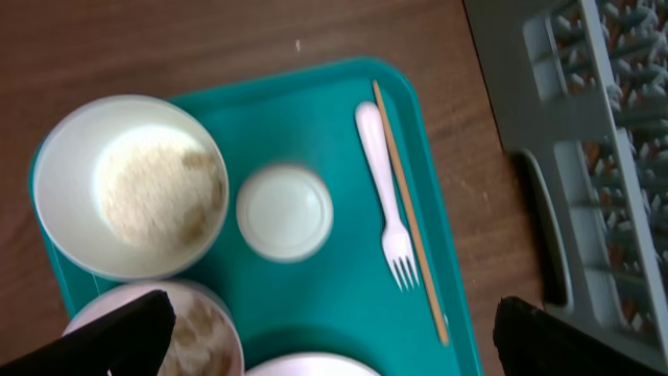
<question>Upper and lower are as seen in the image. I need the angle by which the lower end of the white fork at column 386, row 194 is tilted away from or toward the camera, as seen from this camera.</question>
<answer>9 degrees away from the camera</answer>
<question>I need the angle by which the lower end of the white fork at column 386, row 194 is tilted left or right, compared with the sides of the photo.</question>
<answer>13 degrees right</answer>
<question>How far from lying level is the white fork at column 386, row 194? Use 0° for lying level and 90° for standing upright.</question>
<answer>1 degree</answer>
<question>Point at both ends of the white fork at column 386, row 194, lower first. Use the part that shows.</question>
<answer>column 407, row 288 and column 365, row 102</answer>
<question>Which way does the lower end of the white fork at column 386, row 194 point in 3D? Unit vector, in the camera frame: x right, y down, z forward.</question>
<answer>(0.24, 0.97, 0.09)</answer>
